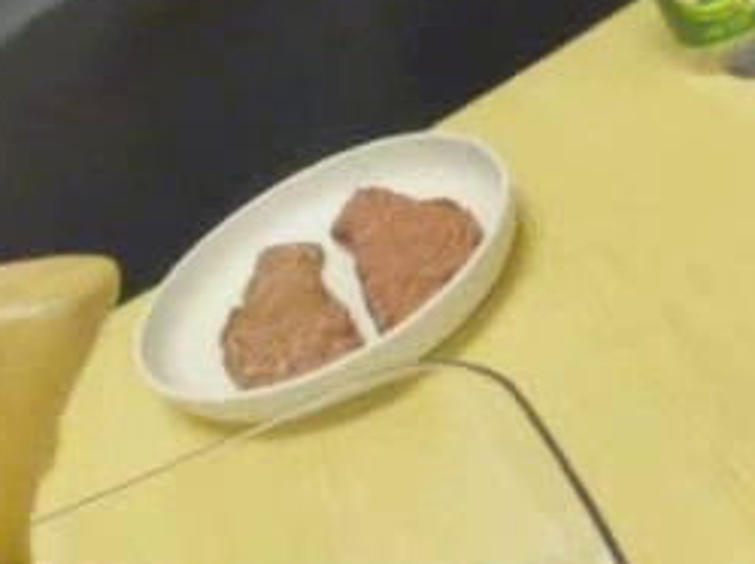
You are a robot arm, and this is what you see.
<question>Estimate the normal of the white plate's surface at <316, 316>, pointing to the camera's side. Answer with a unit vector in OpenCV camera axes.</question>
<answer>(-0.44, -0.72, -0.53)</answer>
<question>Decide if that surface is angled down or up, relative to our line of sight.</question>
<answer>up</answer>
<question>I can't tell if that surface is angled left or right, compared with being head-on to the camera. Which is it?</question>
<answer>left</answer>
